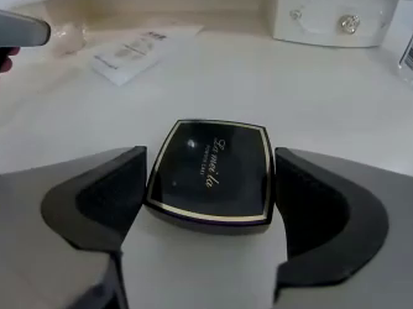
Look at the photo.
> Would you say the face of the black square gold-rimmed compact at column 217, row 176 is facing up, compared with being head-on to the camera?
Yes.
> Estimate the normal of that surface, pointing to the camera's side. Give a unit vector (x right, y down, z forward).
x=0.00, y=-0.42, z=-0.91
